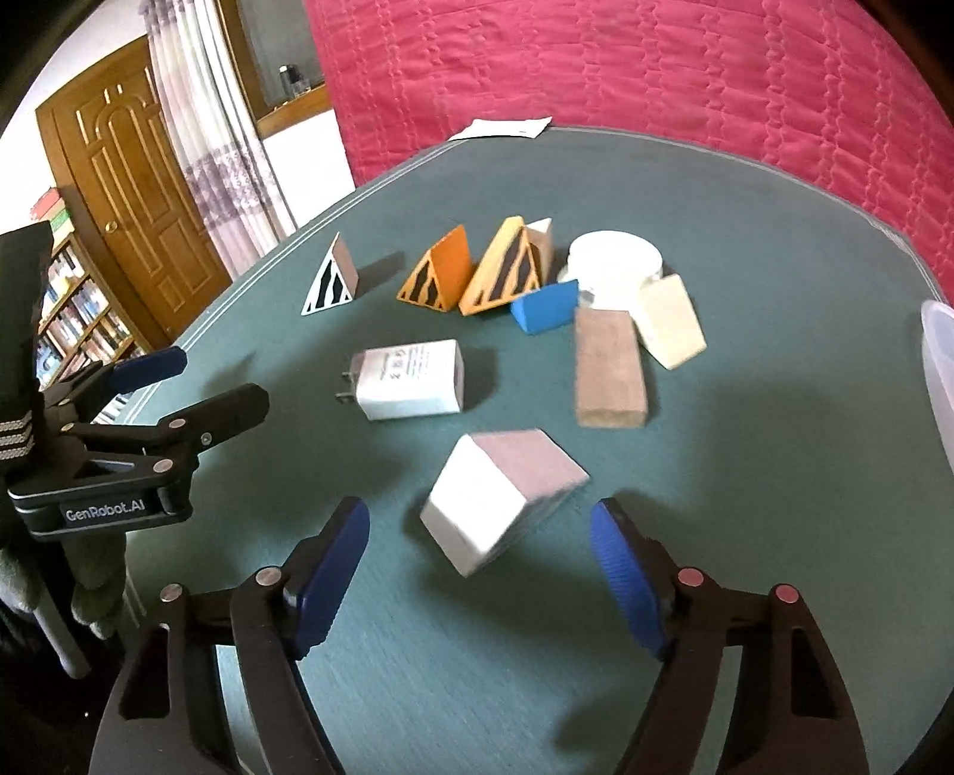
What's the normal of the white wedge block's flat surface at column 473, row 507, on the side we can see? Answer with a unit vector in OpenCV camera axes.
(-0.66, -0.04, -0.75)
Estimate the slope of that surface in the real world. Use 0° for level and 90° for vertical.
44°
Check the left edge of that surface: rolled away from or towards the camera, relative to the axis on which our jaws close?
Away
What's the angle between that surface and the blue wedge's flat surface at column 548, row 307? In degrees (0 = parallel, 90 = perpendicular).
69°
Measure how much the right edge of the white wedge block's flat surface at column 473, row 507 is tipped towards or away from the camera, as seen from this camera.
43° towards
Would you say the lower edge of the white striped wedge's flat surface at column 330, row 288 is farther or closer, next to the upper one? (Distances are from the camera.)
Farther
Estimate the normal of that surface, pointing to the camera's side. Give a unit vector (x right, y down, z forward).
(0.09, 0.76, -0.64)
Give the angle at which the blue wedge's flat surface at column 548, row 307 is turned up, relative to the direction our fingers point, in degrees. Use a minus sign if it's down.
-31
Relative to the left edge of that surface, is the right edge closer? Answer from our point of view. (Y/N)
N
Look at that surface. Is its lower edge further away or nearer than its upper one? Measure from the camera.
Further away
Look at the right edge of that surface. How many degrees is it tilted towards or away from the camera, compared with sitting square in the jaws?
13° away
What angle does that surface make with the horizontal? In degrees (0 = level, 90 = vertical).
85°
